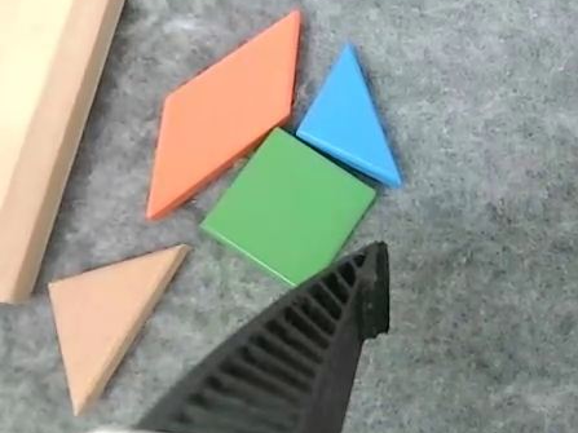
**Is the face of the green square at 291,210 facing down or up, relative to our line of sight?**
Up

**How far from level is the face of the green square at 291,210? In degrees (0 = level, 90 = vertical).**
0°

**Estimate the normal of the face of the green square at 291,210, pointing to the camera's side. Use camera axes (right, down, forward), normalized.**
[-0.08, -0.16, -0.98]

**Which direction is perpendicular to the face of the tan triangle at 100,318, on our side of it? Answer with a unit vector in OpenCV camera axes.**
[-0.08, -0.15, -0.99]

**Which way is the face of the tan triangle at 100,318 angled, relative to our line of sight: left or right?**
Left

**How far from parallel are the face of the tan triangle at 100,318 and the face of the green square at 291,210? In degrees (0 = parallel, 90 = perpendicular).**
1°

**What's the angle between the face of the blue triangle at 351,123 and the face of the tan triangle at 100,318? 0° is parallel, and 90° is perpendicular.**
1°

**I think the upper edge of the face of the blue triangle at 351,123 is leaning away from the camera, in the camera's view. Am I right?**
Yes

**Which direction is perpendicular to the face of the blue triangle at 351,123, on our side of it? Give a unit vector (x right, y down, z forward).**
[-0.09, -0.17, -0.98]

